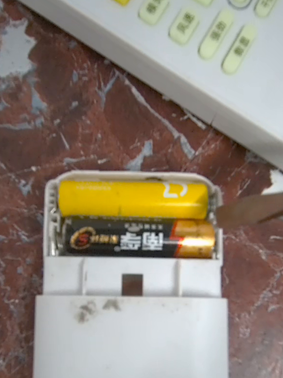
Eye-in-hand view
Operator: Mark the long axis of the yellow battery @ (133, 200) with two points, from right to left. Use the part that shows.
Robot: (208, 201) and (58, 198)
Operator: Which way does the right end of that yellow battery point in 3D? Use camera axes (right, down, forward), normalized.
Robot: [1.00, 0.02, 0.02]
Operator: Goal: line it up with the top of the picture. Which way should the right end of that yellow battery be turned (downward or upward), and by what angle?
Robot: Turn it 1 deg upward
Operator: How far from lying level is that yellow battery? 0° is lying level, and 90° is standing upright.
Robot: 3 deg
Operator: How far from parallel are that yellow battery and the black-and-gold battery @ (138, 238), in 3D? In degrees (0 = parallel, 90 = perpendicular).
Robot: 1 deg
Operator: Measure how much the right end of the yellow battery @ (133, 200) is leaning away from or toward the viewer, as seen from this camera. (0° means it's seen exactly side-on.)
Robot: 0 deg
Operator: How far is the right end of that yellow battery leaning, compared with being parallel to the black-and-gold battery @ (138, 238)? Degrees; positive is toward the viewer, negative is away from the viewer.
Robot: 1
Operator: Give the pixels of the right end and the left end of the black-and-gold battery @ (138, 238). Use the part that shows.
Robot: (215, 240) and (62, 237)
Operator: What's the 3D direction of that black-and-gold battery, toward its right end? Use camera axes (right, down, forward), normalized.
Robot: [1.00, 0.02, 0.04]
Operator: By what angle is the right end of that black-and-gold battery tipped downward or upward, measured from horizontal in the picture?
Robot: 1 deg downward
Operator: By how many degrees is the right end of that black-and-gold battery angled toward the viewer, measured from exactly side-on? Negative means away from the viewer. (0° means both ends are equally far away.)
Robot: -2
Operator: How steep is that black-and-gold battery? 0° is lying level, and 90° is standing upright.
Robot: 2 deg
